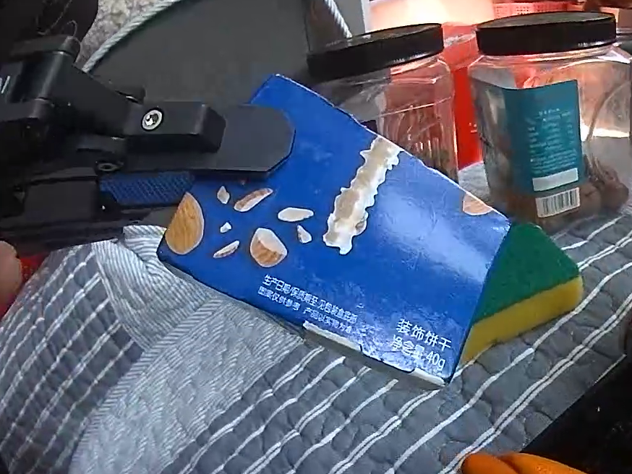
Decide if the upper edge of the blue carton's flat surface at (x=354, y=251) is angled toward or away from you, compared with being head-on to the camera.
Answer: Away
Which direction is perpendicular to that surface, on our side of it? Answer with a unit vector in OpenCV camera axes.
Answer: (0.11, -0.28, -0.95)
